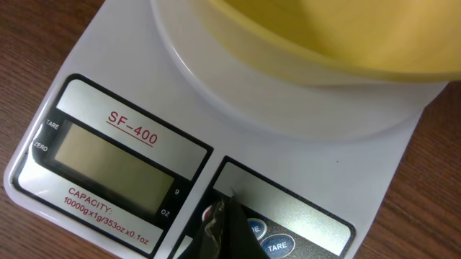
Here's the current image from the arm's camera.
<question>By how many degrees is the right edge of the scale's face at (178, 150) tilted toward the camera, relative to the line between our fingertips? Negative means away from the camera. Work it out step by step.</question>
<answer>Normal (right, down, forward): x=0.03, y=0.02, z=-1.00
Line between the fingertips: x=1.00, y=0.01, z=0.00
Result: -2</answer>
